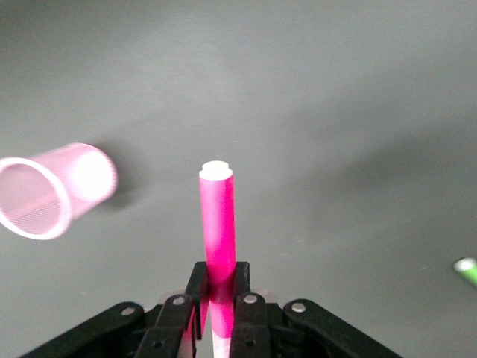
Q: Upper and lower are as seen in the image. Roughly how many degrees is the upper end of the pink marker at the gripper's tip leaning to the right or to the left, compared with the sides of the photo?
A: left by 2°
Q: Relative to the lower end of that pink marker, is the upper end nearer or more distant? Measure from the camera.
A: nearer
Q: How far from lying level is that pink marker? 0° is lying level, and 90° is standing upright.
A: 1°
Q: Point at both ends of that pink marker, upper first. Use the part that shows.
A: (216, 161) and (223, 357)
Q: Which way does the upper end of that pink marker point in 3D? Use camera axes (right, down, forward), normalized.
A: x=-0.01, y=-0.95, z=-0.32
